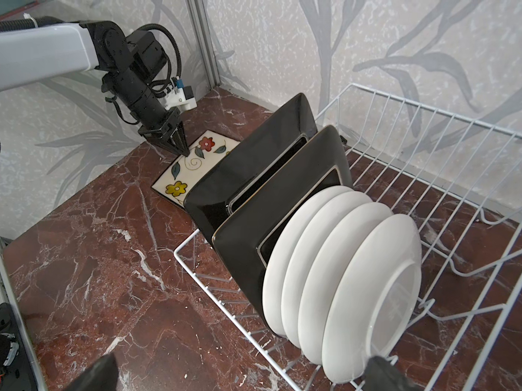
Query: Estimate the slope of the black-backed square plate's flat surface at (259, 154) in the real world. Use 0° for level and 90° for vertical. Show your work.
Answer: Normal (right, down, forward): x=0.43, y=-0.09, z=-0.90
Up: x=-0.11, y=-0.62, z=-0.78
Result: 45°
